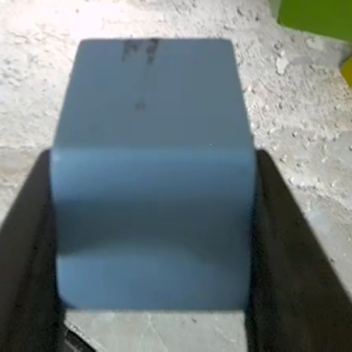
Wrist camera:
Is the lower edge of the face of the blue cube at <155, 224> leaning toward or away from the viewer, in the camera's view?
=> Away.
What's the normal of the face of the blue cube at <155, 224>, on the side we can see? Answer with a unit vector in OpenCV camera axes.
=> x=0.01, y=0.57, z=-0.82
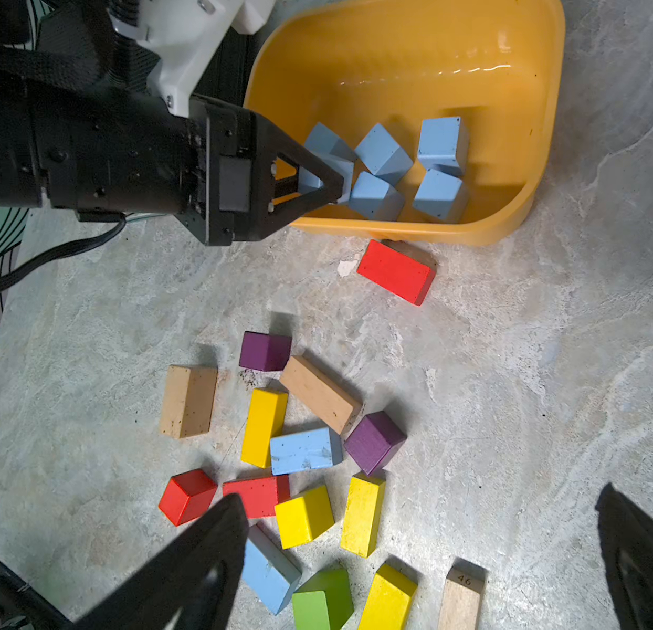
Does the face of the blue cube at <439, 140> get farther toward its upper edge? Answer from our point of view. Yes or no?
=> Yes.
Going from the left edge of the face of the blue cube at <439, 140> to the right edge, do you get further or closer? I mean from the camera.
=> Closer.
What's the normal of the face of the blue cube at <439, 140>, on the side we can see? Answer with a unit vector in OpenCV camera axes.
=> x=-0.53, y=-0.13, z=-0.84
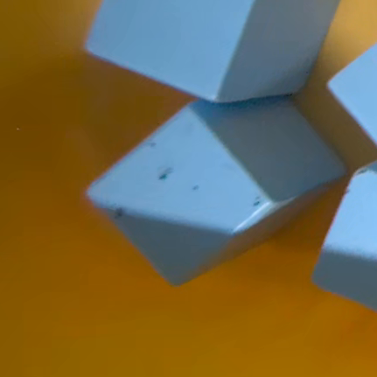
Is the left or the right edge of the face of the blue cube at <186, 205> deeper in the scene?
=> Left.
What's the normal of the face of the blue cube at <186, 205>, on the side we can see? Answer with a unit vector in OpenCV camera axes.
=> x=-0.57, y=0.14, z=-0.81
